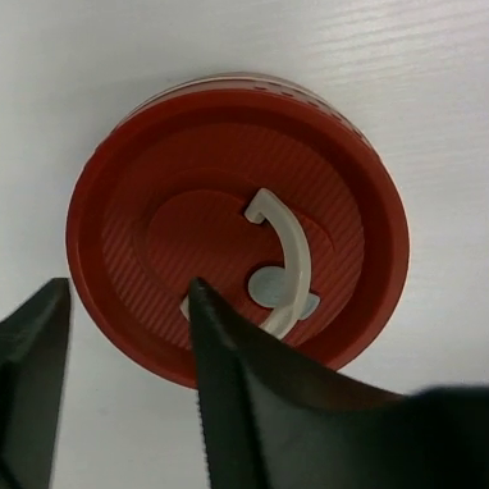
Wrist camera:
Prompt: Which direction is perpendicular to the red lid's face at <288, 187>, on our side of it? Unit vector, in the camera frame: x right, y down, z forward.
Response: [-0.04, 0.38, -0.93]

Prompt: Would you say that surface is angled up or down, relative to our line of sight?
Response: down

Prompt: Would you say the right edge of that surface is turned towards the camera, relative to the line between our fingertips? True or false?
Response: true

